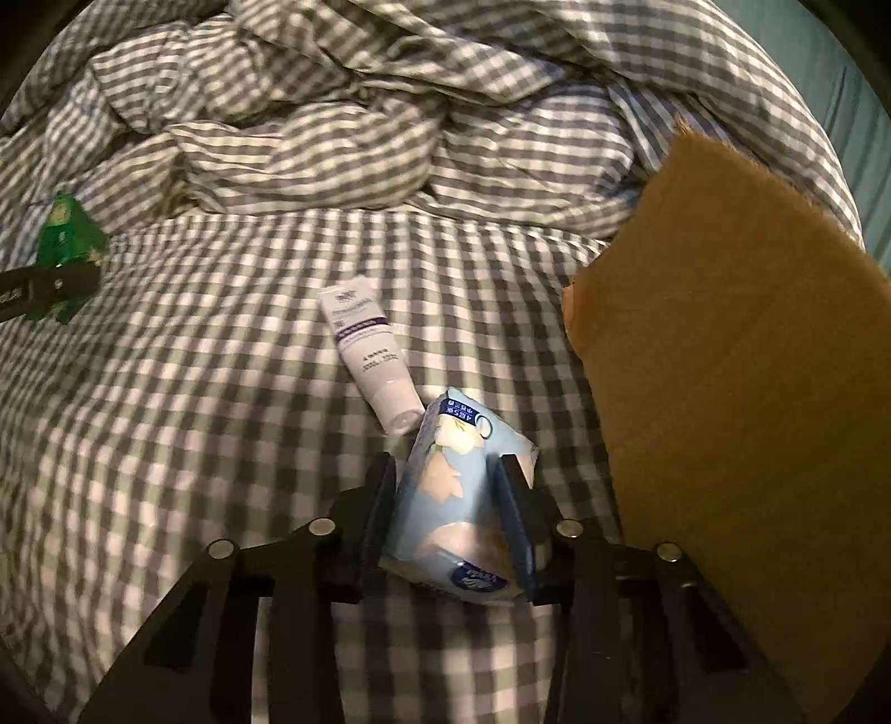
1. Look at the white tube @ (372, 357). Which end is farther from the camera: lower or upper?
The upper end
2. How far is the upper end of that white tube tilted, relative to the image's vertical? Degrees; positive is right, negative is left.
-25
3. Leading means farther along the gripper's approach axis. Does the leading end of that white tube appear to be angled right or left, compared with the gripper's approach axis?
Left
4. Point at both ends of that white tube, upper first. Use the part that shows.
(339, 281) and (407, 431)
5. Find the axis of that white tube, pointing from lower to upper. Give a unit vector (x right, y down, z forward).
(-0.44, -0.68, 0.59)
